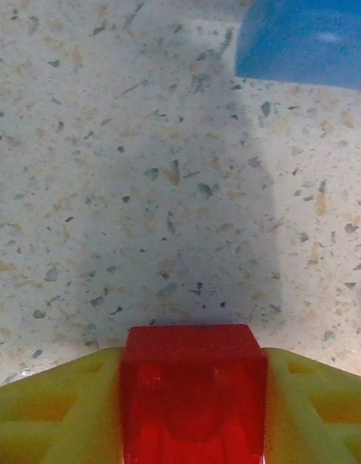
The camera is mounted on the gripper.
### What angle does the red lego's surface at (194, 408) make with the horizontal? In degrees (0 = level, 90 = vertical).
0 degrees.

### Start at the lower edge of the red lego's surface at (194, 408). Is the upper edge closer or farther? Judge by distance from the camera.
Closer.

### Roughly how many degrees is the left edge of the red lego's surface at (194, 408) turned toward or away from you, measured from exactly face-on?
4 degrees toward.

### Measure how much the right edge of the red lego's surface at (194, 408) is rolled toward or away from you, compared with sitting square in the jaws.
4 degrees away.

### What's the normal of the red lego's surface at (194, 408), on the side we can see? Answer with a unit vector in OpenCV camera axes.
(0.03, 0.14, -0.99)

